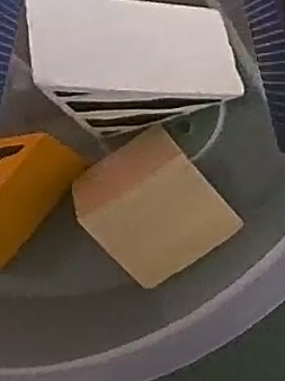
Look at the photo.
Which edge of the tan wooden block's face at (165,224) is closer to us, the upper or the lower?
The upper edge
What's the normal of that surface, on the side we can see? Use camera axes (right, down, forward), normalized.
[0.14, 0.22, -0.97]
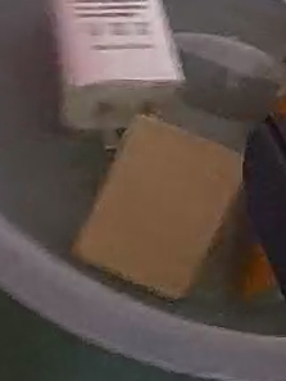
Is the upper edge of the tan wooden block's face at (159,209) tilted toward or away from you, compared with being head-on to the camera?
Toward me
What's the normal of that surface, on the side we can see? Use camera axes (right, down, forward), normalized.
[-0.08, 0.26, -0.96]
